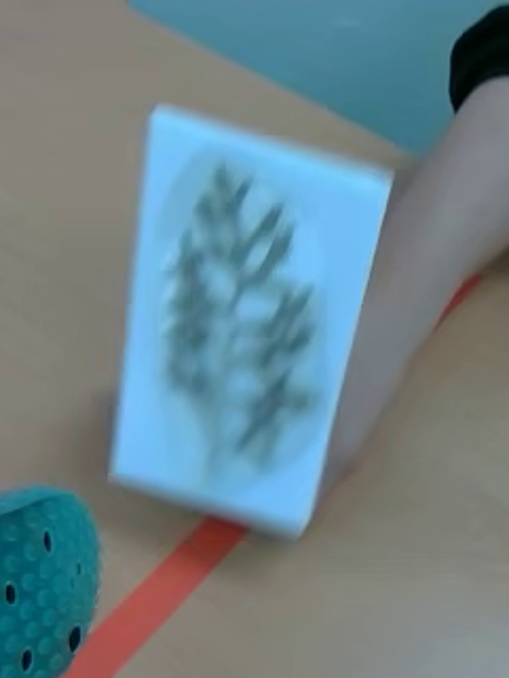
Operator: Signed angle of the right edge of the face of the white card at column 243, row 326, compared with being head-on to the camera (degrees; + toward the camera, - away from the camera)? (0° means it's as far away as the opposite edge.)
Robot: 16
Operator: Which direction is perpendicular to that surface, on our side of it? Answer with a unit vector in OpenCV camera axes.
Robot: x=-0.25, y=0.14, z=-0.96
